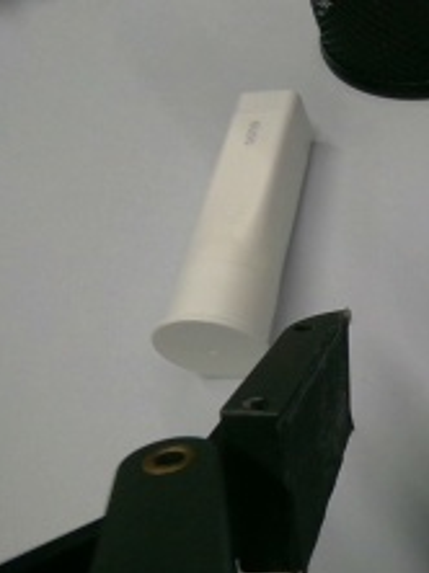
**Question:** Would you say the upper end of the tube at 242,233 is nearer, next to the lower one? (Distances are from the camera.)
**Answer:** No.

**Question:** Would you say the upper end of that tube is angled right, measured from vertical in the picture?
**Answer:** Yes.

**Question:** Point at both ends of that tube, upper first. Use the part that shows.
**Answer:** 285,88 and 200,377

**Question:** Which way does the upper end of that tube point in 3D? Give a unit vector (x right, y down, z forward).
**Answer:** x=0.24, y=-0.83, z=0.51

